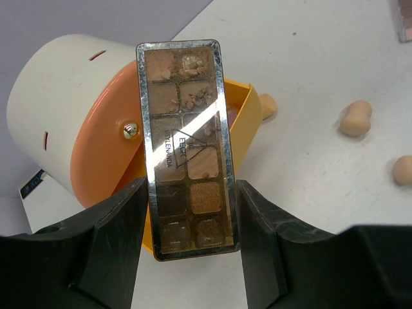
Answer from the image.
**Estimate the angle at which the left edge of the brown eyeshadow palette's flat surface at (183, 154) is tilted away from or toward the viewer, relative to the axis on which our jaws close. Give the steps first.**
Normal (right, down, forward): x=0.07, y=-0.08, z=-0.99
Line between the fingertips: x=1.00, y=0.00, z=0.01
Result: toward the viewer by 4°

